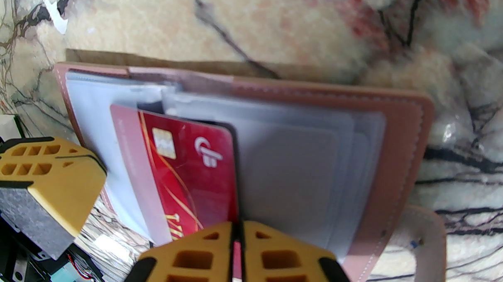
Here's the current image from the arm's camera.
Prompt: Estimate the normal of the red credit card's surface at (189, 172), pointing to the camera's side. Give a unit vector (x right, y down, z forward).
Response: x=-0.39, y=0.48, z=-0.78

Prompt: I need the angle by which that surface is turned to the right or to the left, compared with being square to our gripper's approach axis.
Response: 25 deg left

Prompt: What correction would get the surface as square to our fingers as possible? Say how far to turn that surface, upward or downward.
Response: turn it 9 deg down

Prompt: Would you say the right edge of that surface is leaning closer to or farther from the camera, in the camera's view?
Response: closer

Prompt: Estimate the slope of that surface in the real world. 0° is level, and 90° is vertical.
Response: 1 deg

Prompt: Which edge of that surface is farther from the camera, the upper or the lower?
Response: lower

